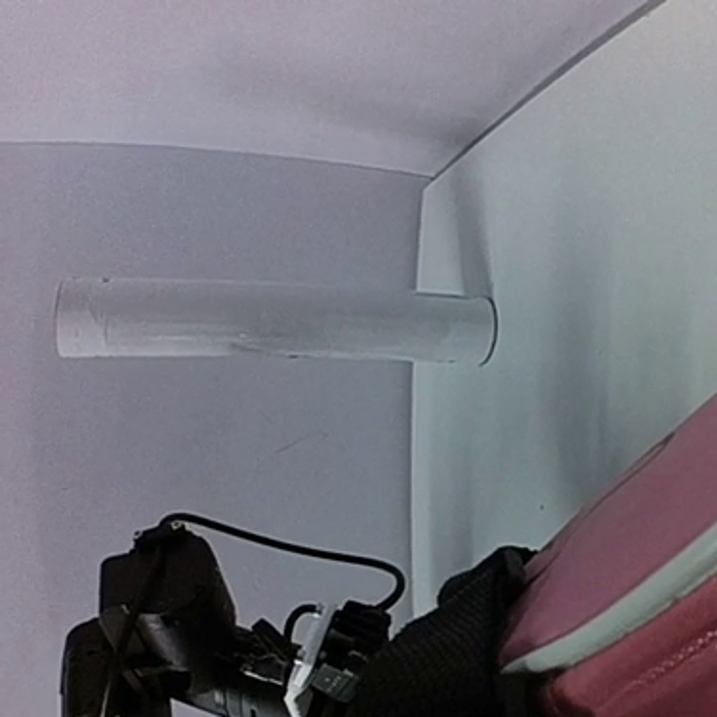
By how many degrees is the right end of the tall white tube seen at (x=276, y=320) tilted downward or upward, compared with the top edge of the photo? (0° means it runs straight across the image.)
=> Down by 1°.
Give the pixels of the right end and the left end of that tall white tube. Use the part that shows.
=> (x=495, y=330) and (x=55, y=320)
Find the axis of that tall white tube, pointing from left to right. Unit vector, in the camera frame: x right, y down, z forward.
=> [0.97, 0.03, 0.23]
